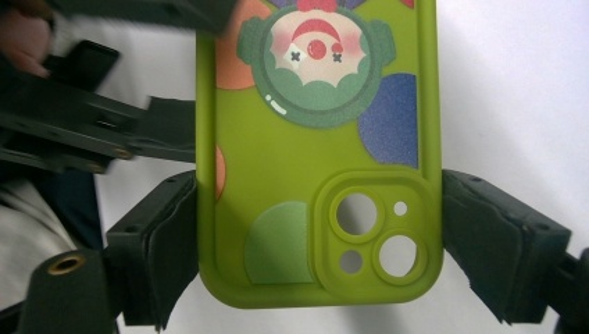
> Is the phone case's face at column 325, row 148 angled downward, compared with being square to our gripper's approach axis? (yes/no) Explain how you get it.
Normal (right, down, forward): x=0.02, y=0.01, z=-1.00
Fingers: x=-0.01, y=-0.31, z=0.95
Result: No
